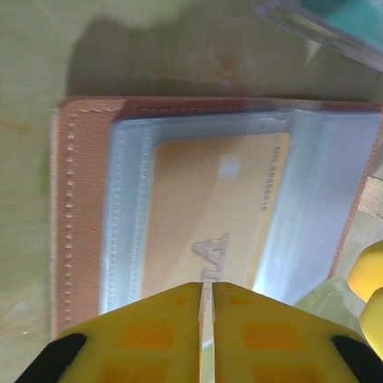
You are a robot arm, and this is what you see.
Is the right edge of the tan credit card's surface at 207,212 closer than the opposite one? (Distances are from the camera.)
No.
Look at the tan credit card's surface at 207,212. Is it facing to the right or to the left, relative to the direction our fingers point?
Right.
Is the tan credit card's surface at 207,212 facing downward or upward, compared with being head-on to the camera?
Down.
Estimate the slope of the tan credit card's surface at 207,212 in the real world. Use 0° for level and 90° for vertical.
1°.
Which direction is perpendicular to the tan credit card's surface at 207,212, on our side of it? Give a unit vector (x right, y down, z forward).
x=0.60, y=0.42, z=-0.68
